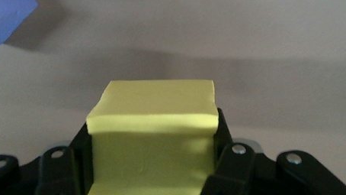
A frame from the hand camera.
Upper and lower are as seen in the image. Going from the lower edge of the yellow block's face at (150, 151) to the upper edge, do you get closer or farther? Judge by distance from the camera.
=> Closer.
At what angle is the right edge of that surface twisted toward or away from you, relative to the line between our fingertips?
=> Toward by 1°.
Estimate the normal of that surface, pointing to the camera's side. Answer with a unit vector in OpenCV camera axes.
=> (-0.02, 0.32, -0.95)
